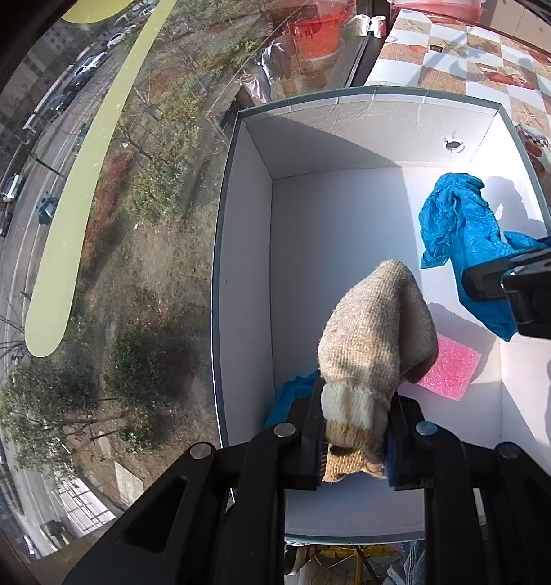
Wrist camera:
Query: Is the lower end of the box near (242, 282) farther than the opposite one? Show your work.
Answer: Ends: lower (252, 443); upper (259, 122)
Axis, upper to lower (right, down, forward): x=0.01, y=0.98, z=-0.21
Result: no
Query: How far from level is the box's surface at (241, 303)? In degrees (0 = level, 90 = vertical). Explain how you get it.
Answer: Normal (right, down, forward): x=0.96, y=-0.07, z=-0.28
Up: x=-0.30, y=-0.18, z=-0.94
Result: 89°
